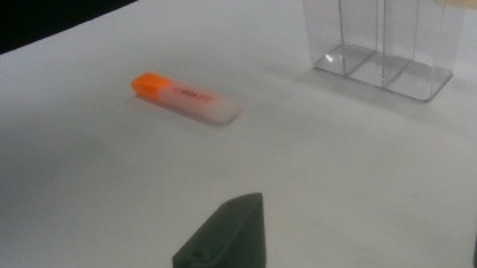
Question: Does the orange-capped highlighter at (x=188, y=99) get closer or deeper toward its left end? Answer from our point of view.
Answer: Deeper.

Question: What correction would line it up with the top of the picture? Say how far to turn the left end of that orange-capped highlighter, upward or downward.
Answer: Turn it downward by 18 deg.

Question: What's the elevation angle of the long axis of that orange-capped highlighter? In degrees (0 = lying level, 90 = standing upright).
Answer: 0 deg.

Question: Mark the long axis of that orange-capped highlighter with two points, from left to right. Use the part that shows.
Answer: (x=132, y=80) and (x=238, y=115)

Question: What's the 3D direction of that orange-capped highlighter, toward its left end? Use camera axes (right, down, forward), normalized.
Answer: (-0.74, -0.25, 0.63)

